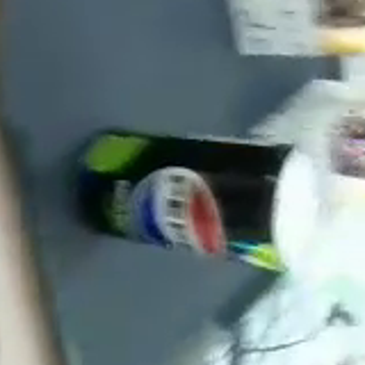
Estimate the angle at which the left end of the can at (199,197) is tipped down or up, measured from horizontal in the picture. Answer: 8° up.
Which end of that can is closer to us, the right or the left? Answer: Right.
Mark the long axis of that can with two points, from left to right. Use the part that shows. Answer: (77,181) and (320,215)
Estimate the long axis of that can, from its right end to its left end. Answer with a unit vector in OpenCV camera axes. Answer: x=-0.83, y=-0.09, z=0.55
